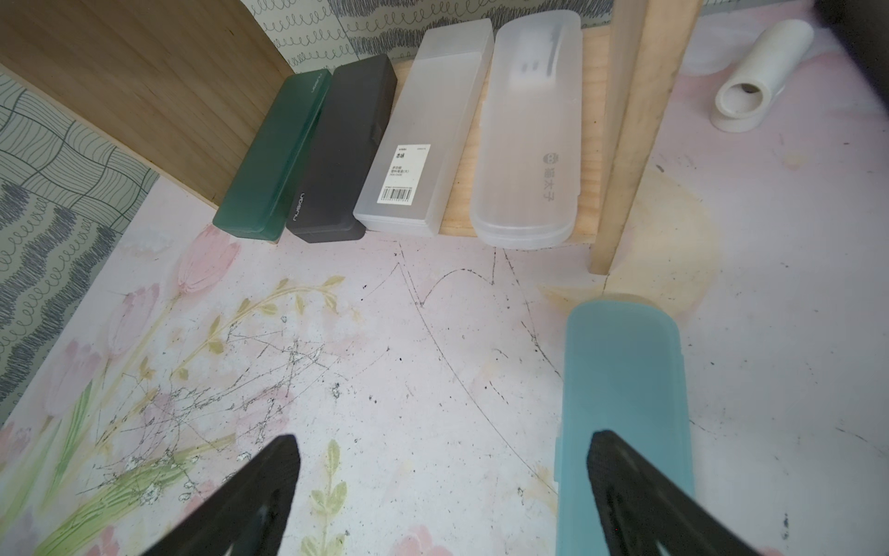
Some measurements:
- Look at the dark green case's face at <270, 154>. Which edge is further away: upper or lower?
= Upper.
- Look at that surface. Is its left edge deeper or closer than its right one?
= Deeper.
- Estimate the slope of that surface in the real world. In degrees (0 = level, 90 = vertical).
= 1 degree.
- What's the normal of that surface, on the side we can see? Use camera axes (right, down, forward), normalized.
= (-0.30, -0.37, -0.88)
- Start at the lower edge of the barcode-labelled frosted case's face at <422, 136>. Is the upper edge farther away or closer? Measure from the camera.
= Farther away.
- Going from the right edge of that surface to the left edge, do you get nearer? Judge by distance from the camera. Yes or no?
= No.
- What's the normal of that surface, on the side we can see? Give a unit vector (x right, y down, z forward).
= (-0.29, -0.38, -0.88)
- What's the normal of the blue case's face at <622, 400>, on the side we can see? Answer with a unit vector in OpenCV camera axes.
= (-0.31, -0.40, -0.86)
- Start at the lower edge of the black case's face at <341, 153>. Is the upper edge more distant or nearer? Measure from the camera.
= More distant.
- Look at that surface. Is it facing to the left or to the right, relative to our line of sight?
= Left.
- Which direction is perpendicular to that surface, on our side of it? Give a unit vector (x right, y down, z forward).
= (-0.29, -0.37, -0.88)
